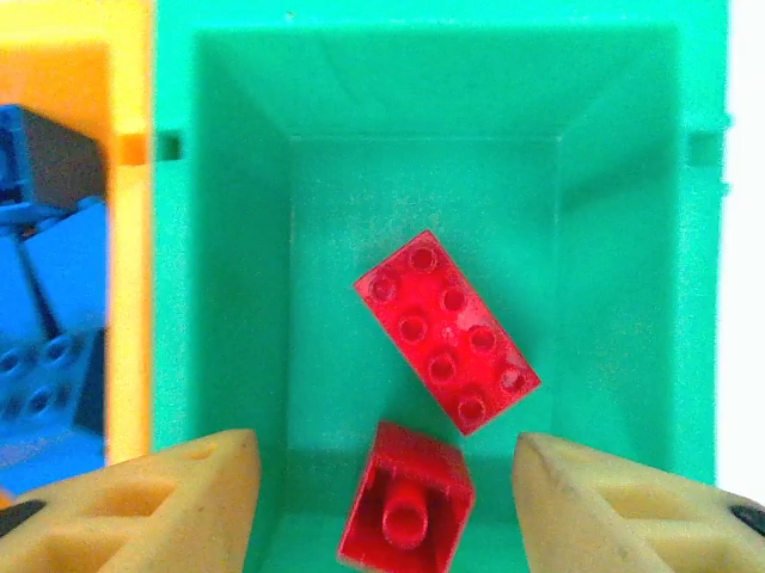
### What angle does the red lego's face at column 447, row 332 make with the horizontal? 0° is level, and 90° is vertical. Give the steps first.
Normal (right, down, forward): (-0.09, 0.03, -1.00)
Up: (-0.05, 0.03, -1.00)
Result: 2 degrees

